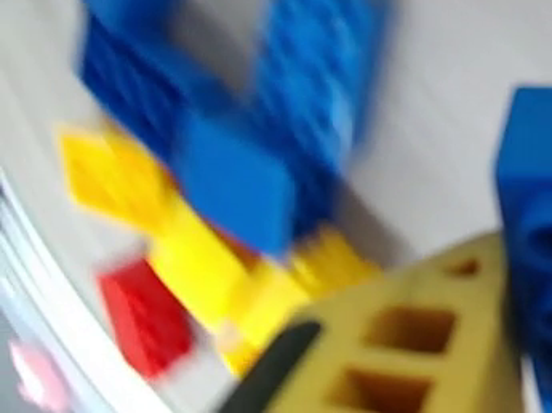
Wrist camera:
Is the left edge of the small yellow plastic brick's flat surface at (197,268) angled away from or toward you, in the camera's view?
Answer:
Away
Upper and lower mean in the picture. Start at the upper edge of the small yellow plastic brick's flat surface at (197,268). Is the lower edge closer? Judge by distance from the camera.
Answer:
Nope
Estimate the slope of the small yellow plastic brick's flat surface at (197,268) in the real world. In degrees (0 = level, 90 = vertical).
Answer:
1 deg
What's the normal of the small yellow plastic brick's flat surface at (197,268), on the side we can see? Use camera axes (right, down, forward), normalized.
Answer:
x=-0.58, y=0.33, z=-0.75
